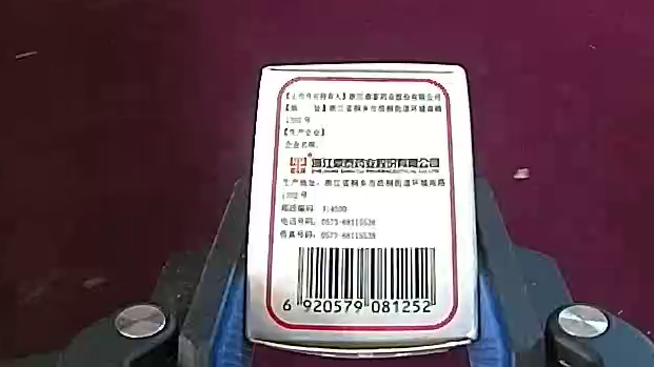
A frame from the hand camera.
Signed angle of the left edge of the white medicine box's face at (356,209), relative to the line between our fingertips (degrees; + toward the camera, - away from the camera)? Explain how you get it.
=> Normal (right, down, forward): [-0.03, -0.31, -0.95]
Line between the fingertips: [1.00, 0.01, -0.03]
Result: 0
